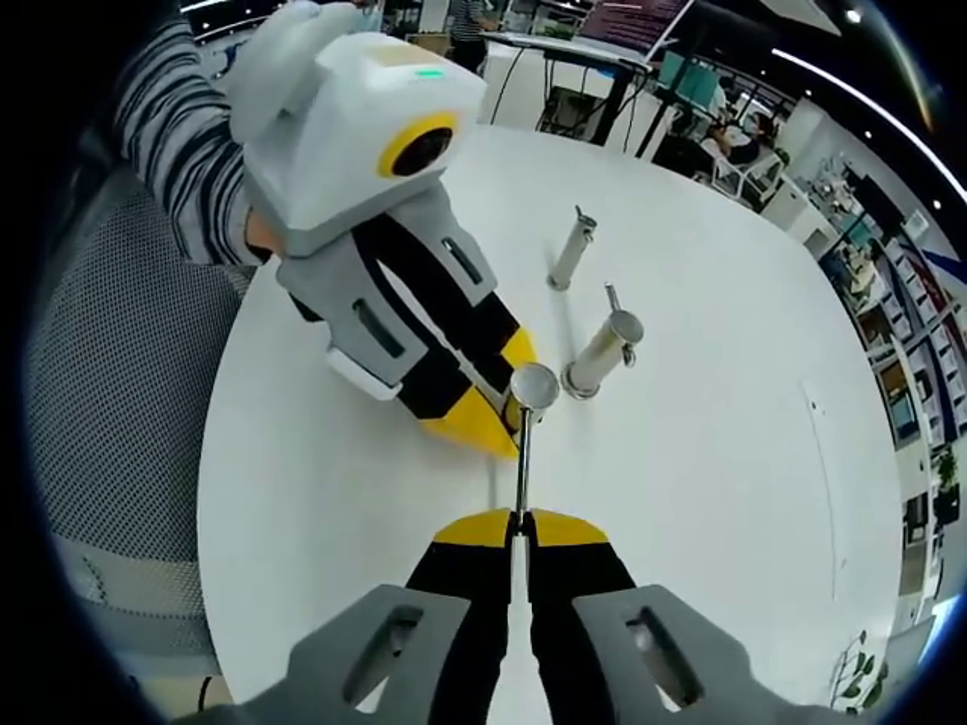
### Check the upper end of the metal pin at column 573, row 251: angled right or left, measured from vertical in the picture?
Right.

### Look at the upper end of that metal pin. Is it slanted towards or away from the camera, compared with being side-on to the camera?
Towards the camera.

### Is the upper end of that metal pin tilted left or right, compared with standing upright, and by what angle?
Right by 2°.

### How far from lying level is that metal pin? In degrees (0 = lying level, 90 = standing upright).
88°.

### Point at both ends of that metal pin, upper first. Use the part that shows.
column 592, row 213 and column 554, row 288

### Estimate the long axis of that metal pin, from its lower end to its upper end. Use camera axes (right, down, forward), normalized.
(0.15, -0.47, -0.87)

